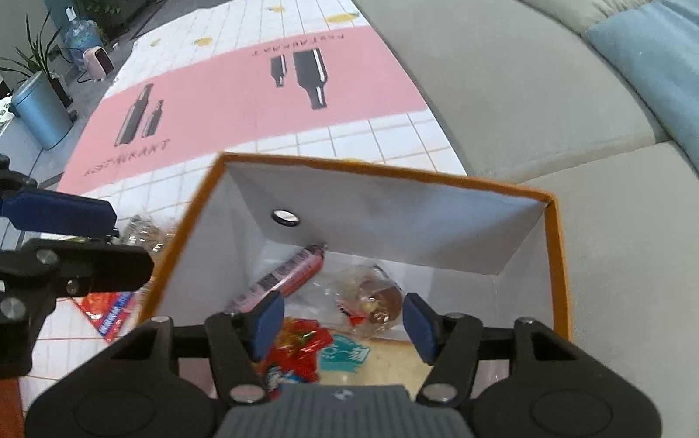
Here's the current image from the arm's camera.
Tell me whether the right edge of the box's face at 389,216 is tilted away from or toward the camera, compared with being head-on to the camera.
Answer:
toward the camera
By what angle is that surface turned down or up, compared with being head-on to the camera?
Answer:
down by 56°
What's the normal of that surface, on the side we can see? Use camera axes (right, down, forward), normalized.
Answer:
x=-0.22, y=0.82, z=-0.52
